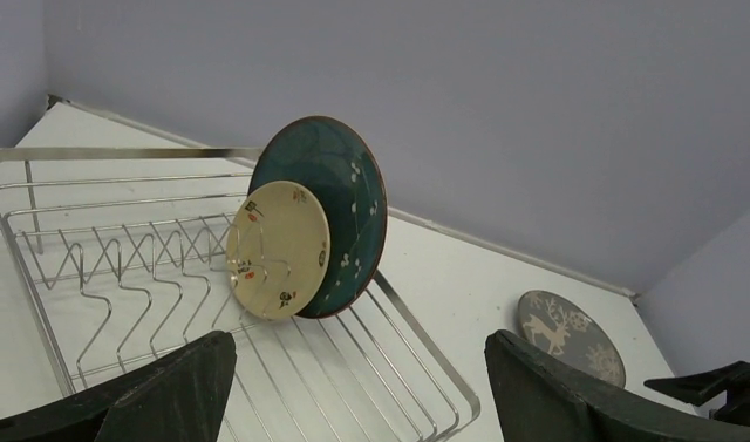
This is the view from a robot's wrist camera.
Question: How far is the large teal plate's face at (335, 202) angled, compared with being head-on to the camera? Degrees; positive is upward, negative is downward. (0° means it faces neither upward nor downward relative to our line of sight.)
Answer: 3

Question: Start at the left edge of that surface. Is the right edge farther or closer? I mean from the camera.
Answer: closer

